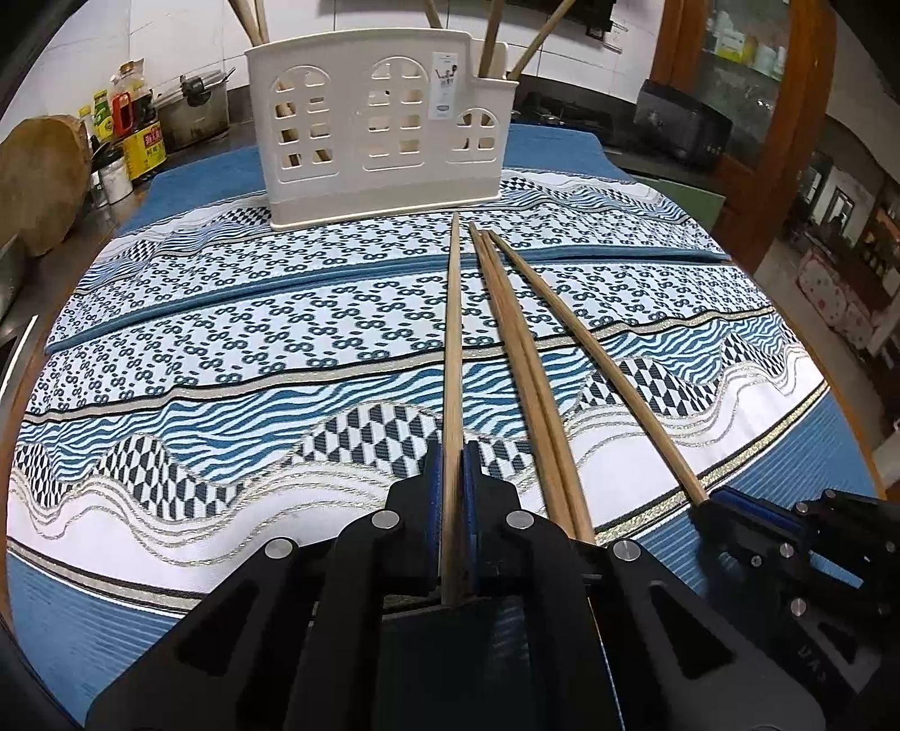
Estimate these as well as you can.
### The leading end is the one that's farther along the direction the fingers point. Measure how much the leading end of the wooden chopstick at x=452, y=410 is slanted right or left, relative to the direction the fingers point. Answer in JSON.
{"direction": "right", "degrees": 1}

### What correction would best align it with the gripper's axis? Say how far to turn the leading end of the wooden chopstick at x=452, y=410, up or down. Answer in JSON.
{"turn": "down", "degrees": 36}

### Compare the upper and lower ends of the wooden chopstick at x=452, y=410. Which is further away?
upper

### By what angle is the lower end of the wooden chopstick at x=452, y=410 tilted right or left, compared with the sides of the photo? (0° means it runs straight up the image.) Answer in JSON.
{"direction": "left", "degrees": 1}

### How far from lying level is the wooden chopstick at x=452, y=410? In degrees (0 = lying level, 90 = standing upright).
2 deg

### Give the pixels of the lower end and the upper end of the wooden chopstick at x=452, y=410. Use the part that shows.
x=450, y=604 and x=454, y=213

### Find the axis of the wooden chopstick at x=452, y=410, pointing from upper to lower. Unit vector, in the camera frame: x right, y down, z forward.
(-0.01, 0.78, -0.63)

